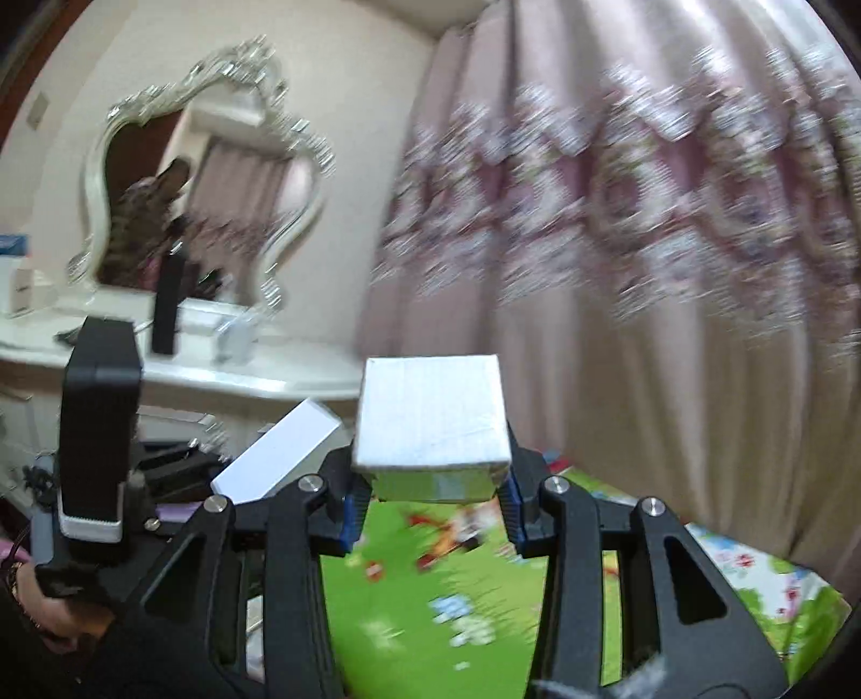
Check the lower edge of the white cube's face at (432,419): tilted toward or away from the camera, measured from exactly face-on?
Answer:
toward
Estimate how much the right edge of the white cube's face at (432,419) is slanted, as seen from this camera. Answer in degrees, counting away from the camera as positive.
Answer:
-5
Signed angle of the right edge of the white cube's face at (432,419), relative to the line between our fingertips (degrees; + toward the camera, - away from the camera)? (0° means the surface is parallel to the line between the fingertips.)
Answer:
4
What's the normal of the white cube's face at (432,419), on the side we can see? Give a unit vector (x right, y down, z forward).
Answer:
x=-0.08, y=-0.60, z=-0.79
